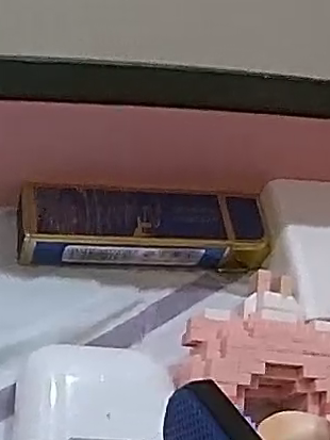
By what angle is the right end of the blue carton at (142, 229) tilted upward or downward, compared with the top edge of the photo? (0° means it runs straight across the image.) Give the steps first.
Ends: right (267, 231); left (16, 226)
Result: 1° downward
